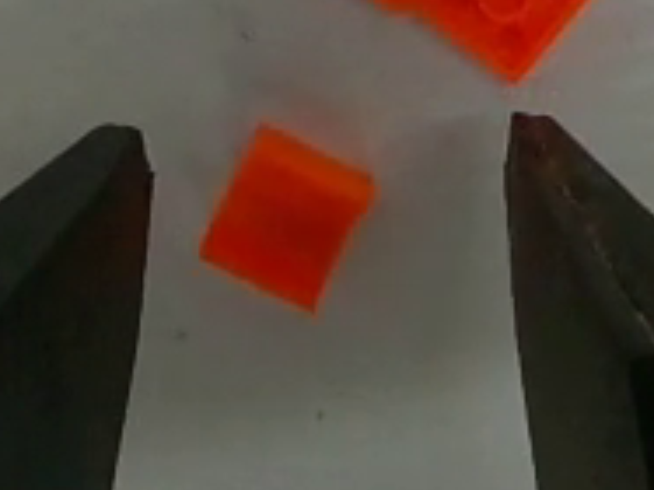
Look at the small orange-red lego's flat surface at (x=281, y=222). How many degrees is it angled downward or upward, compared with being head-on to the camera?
20 degrees down
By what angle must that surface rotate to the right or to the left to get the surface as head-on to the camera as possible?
turn it 6 degrees right
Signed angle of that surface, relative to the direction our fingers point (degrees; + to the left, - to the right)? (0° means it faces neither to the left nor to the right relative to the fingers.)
3
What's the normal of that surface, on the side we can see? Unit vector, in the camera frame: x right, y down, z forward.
(-0.07, 0.36, -0.93)
